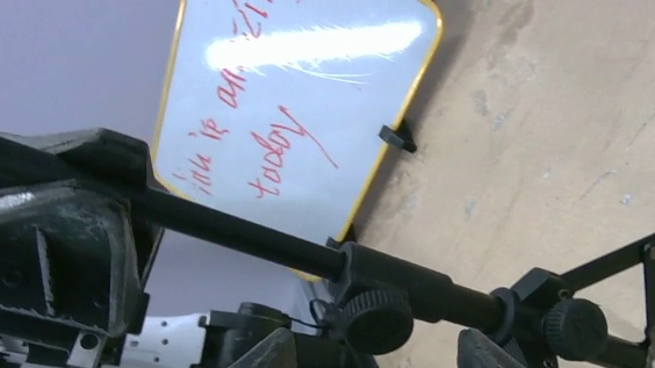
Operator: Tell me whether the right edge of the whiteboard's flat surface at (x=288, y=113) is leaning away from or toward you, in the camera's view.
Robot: toward
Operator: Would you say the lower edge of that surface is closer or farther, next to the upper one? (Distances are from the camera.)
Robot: farther
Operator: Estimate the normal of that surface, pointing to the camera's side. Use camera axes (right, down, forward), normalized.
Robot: [-0.44, 0.27, -0.86]
